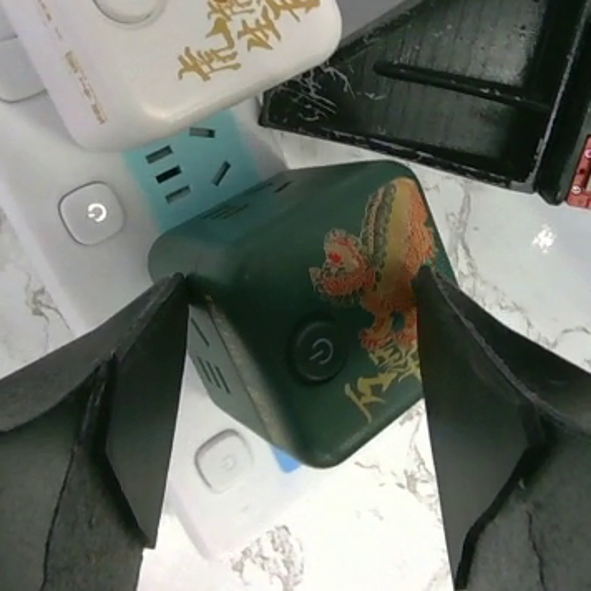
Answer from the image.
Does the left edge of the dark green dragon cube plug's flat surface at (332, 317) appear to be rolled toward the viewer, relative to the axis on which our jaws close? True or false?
true
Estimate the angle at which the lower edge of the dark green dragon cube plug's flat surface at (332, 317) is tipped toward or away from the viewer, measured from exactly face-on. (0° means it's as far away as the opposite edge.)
7° away
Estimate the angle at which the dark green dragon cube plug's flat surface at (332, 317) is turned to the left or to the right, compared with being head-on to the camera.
28° right
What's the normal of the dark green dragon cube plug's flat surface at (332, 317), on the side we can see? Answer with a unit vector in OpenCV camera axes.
[0.41, 0.08, -0.91]
